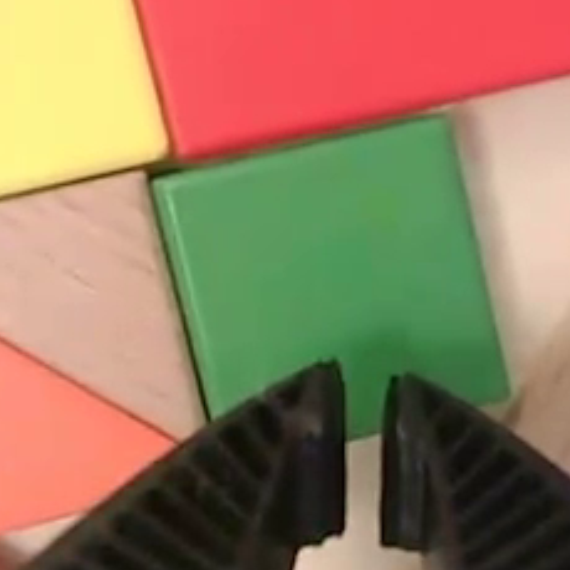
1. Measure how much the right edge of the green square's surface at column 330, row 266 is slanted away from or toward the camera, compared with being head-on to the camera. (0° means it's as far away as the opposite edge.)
away by 5 degrees
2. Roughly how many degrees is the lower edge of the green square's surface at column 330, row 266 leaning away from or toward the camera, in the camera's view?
away by 6 degrees
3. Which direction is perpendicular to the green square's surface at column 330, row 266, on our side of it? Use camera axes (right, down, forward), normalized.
[0.05, 0.12, -0.99]
